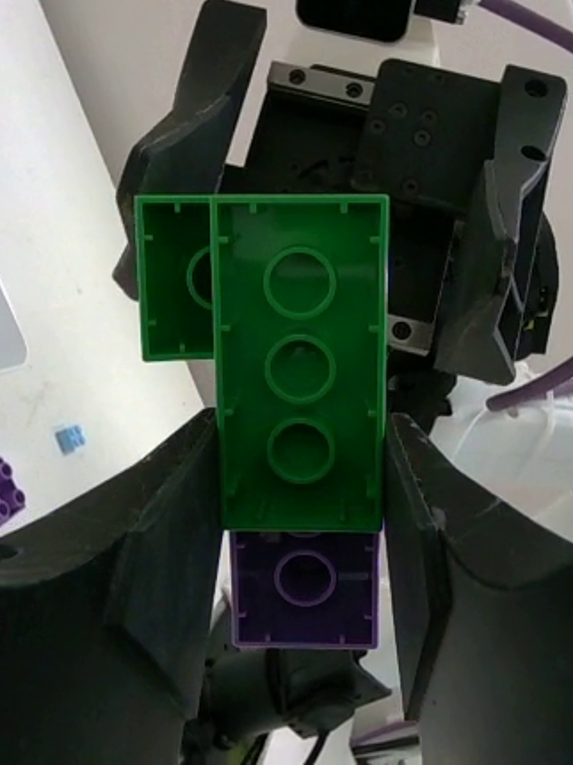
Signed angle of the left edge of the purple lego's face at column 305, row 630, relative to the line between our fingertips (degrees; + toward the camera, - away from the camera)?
-3
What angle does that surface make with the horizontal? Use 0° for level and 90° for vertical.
87 deg
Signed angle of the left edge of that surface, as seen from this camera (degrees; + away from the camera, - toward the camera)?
7
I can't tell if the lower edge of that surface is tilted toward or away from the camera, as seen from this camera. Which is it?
away
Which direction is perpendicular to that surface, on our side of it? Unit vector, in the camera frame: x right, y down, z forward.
(-0.14, 0.11, -0.98)
